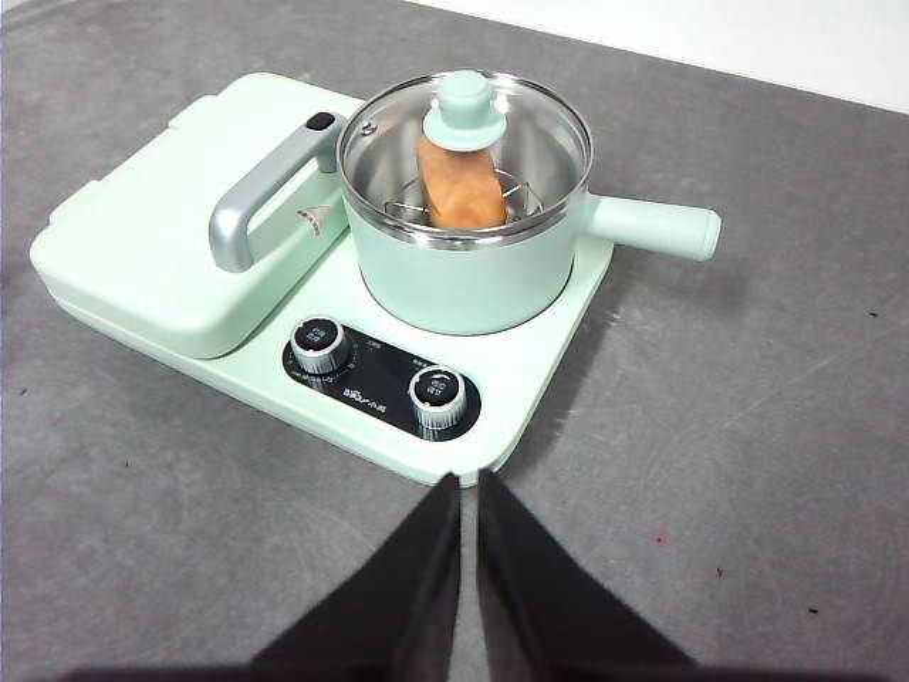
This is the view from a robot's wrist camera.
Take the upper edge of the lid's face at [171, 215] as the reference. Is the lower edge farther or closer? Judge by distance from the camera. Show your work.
Normal (right, down, forward): (-0.04, -0.59, -0.81)
Result: Closer.

